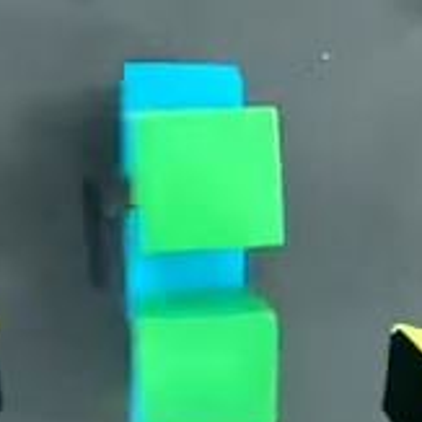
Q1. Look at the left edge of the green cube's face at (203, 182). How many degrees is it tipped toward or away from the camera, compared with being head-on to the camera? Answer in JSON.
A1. {"direction": "toward", "degrees": 6}

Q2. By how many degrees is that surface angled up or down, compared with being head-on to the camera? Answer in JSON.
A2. {"direction": "down", "degrees": 2}

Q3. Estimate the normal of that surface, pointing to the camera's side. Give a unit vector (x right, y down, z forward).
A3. [0.12, 0.08, -0.99]

